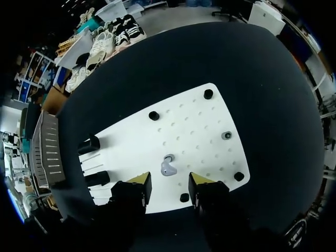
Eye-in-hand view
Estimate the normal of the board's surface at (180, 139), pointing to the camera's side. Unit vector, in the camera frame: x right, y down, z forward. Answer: (-0.20, -0.15, -0.97)
